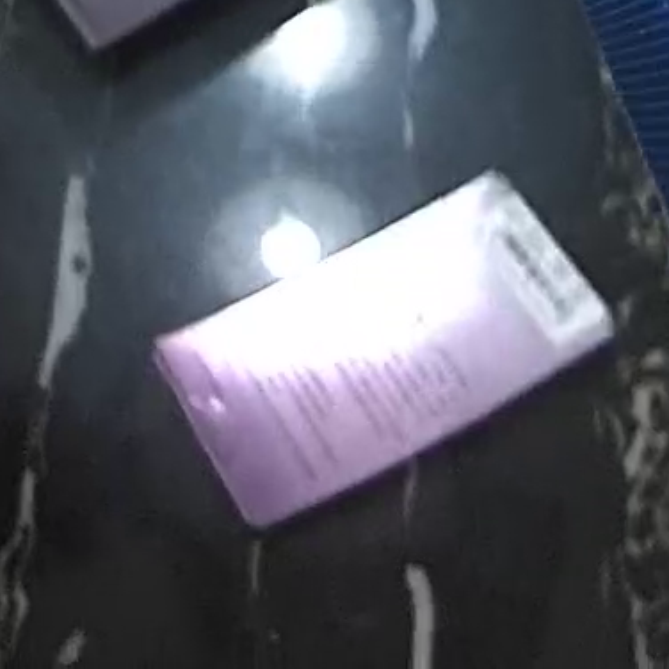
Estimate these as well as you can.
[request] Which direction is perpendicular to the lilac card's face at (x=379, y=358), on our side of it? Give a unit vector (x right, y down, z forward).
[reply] [-0.05, -0.22, -0.98]
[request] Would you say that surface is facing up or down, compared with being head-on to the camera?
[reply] up
